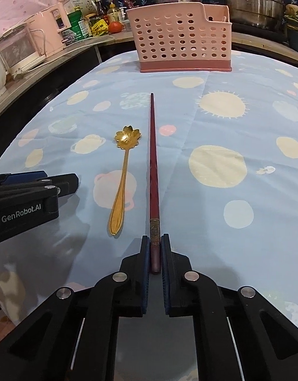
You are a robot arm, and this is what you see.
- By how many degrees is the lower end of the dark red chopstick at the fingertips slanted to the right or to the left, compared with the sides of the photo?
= right by 1°
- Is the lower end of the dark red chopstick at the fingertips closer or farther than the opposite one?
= closer
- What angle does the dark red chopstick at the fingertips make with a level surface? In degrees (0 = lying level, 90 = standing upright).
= 1°
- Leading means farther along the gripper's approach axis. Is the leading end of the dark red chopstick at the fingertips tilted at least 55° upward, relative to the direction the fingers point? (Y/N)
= N
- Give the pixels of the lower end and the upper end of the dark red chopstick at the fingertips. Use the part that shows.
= (155, 273) and (151, 93)
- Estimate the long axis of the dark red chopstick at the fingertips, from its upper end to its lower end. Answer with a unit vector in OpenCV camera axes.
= (0.00, 0.82, -0.57)
